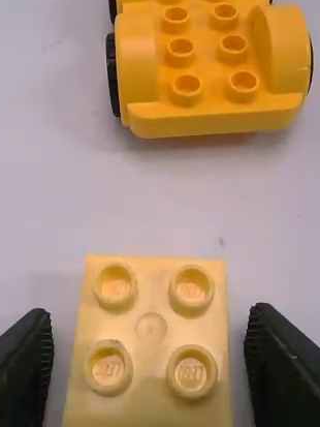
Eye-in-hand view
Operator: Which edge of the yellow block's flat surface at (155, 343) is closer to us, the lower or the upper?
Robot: lower
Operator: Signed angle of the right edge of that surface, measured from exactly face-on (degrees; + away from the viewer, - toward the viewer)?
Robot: -2
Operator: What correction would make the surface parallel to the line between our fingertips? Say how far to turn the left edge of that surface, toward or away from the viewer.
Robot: turn it toward the viewer by 2 deg
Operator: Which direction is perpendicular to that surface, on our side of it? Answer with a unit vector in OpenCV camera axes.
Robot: (-0.02, -0.44, -0.90)
